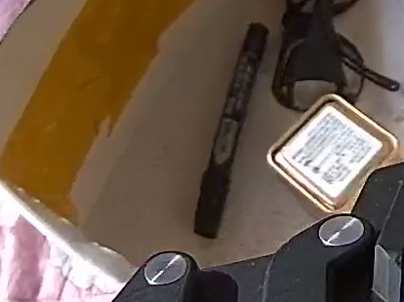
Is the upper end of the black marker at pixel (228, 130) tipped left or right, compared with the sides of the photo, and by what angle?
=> 15° right
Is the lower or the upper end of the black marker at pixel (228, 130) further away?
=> Upper
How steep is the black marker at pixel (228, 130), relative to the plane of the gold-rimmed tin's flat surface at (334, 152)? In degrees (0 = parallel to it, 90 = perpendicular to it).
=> 1°
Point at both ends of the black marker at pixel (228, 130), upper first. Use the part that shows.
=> (260, 24) and (203, 237)
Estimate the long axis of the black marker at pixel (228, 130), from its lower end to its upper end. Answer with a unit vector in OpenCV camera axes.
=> [0.29, -0.89, 0.35]
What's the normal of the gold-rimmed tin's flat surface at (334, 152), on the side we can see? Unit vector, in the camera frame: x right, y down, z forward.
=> [-0.37, -0.46, -0.81]
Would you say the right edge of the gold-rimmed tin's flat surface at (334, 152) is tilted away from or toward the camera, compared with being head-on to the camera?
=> Toward
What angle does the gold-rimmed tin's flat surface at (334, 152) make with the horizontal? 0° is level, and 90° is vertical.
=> 1°
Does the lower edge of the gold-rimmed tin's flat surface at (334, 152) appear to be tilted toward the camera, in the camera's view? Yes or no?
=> Yes
